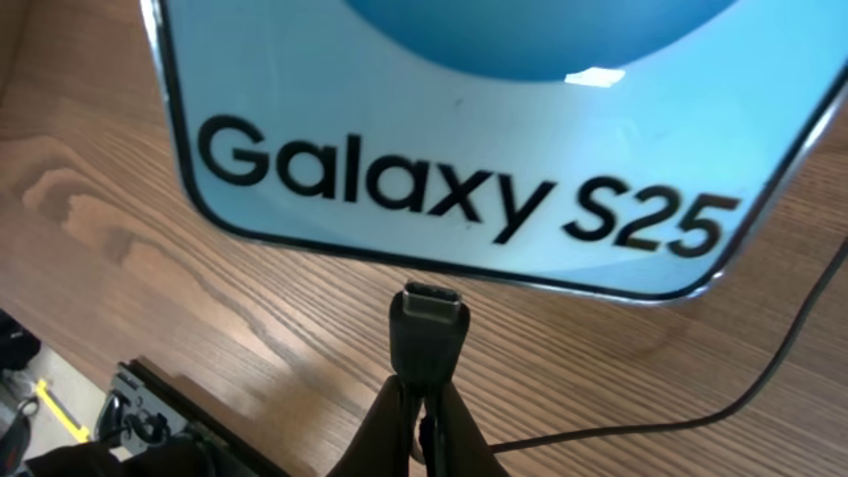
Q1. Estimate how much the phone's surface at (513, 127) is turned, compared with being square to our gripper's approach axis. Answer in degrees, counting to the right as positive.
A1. -5

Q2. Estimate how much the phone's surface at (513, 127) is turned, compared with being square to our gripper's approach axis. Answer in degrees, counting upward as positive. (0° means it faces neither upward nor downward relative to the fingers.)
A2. -8

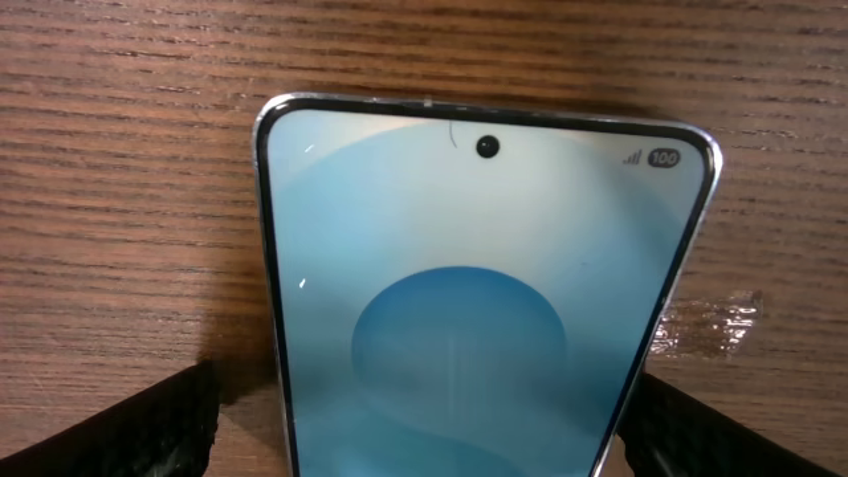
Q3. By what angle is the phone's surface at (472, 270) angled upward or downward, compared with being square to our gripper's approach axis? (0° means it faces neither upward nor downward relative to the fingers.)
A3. down by 1 degree

